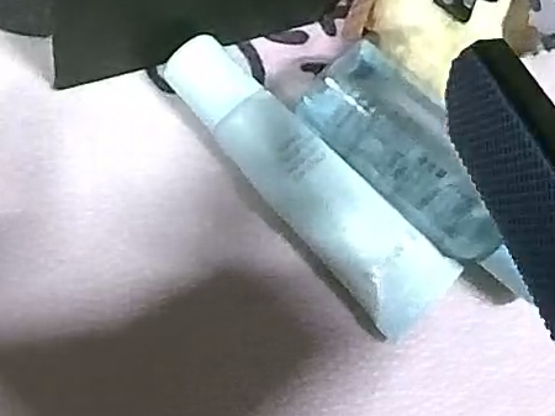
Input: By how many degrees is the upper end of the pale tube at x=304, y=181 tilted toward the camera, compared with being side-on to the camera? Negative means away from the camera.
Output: -2
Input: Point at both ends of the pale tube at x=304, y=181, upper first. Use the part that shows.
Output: x=183, y=45 and x=428, y=312
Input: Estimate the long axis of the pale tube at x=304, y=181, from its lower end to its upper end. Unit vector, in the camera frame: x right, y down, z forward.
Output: x=-0.66, y=-0.75, z=0.03
